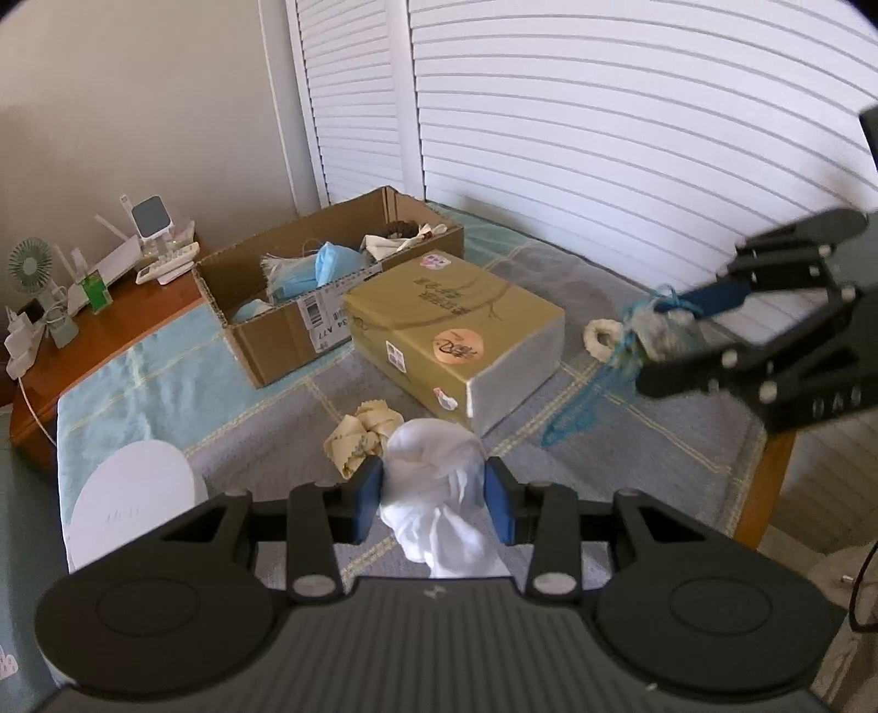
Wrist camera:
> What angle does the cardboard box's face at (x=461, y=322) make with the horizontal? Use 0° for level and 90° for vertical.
1 degree
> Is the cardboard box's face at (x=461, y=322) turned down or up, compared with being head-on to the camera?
Up
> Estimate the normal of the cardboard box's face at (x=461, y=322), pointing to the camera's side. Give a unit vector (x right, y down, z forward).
[-0.07, -0.72, -0.69]
